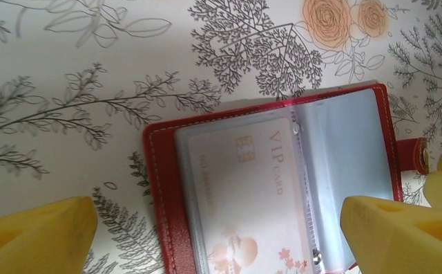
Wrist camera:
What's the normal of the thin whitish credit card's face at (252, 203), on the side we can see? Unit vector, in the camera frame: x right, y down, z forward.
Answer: [0.40, 0.01, -0.92]
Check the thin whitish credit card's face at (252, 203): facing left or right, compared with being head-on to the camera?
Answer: Right.
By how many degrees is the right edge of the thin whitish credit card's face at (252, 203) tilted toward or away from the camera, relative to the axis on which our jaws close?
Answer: 25° away from the camera.
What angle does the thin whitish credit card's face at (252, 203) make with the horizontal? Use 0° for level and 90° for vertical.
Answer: 1°.
